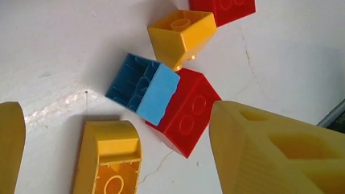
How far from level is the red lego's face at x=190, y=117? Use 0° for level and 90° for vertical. 1 deg.
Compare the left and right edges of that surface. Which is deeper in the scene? Right.
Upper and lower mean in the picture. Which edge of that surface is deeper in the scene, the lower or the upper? Lower.
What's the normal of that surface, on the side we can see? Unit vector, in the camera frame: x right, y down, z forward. (0.70, 0.25, -0.67)
